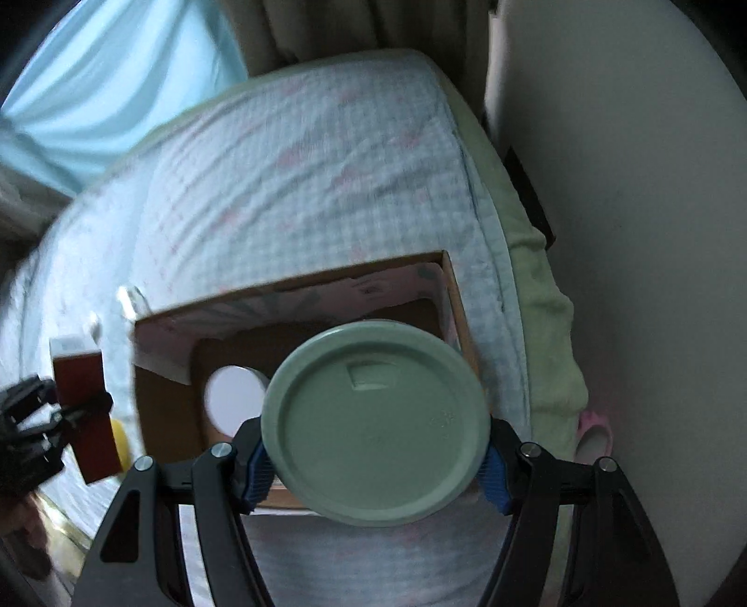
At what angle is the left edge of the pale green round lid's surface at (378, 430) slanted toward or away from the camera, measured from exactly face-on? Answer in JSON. {"direction": "none", "degrees": 0}
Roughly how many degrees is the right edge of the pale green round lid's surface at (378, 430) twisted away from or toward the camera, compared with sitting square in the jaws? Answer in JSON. {"direction": "toward", "degrees": 1}
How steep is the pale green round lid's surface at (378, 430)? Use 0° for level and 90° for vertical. 11°
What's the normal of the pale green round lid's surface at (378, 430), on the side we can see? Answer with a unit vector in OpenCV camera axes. x=-0.02, y=-0.10, z=-1.00
